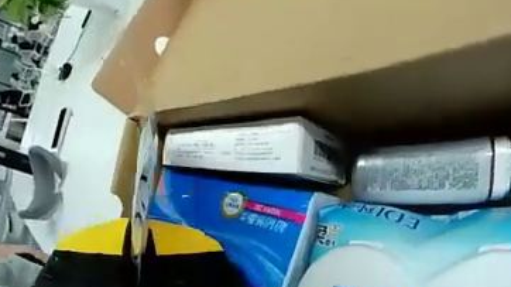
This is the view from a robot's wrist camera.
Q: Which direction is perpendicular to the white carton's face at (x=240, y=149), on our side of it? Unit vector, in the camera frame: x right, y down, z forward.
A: (-0.62, -0.17, -0.77)
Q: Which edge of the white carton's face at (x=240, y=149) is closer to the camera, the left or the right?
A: the right edge
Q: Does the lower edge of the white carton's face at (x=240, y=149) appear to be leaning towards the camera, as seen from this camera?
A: yes
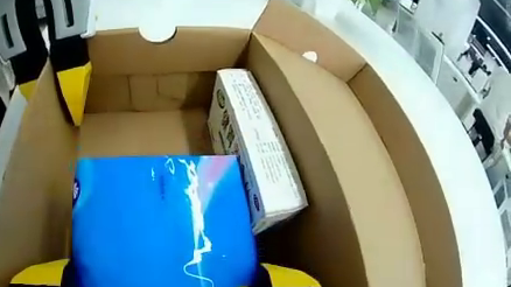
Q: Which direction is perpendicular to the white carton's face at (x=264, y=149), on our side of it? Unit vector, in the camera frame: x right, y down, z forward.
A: (0.28, -0.60, -0.75)
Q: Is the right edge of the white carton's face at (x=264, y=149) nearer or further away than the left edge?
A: further away
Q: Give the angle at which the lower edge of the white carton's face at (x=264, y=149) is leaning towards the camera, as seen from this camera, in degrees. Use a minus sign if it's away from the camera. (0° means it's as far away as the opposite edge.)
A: 38
